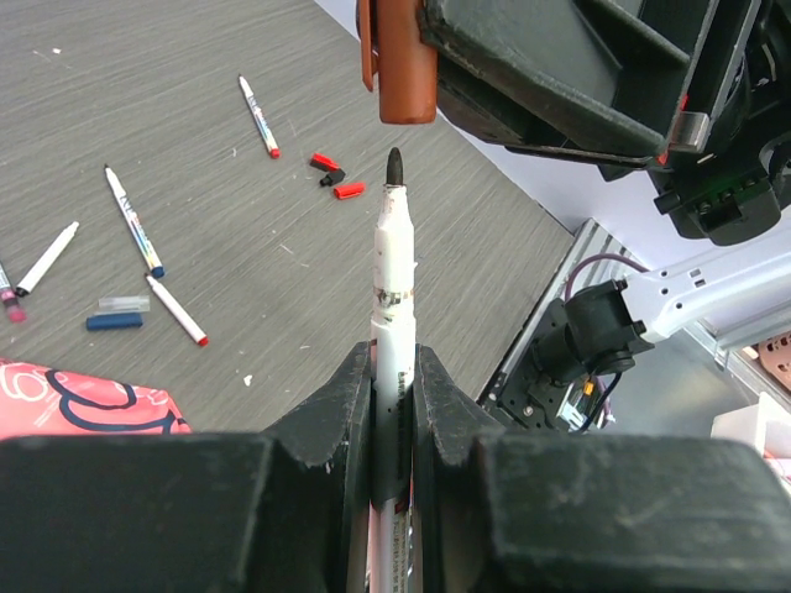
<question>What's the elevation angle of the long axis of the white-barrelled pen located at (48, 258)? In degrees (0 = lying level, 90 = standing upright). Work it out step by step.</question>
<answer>Ends: lower (17, 295); upper (77, 222)
Axis, upper to lower (right, down, forward): [-0.18, 0.79, -0.59]
Up: [0.41, -0.46, -0.79]
Result: 2°</answer>
